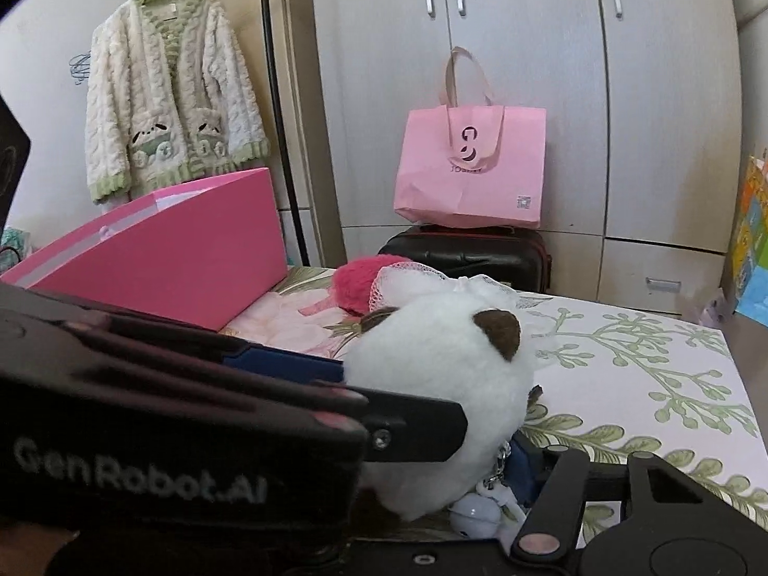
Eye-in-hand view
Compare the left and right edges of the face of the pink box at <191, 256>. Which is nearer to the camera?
the left edge

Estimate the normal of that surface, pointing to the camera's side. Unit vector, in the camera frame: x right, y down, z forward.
(0.92, 0.07, -0.39)

